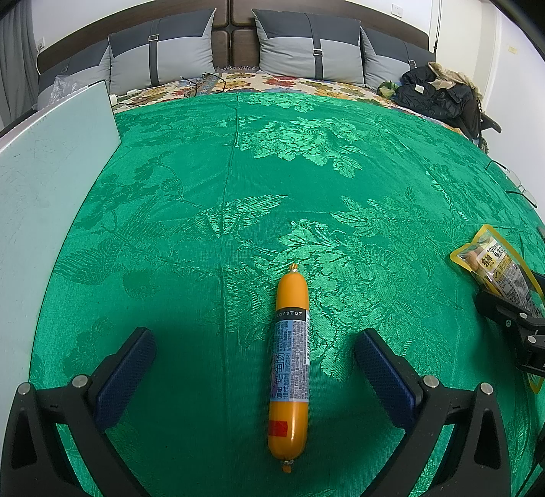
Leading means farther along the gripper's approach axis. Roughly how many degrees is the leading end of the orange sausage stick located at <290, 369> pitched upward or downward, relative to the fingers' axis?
39 deg upward
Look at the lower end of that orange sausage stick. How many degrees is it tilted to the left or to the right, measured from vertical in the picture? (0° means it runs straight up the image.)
1 deg to the left
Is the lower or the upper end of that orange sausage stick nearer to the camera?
the lower end
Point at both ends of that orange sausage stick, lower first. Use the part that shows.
<285, 472> and <290, 263>
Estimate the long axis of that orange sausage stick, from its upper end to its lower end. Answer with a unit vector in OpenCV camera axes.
[-0.02, 0.77, -0.64]
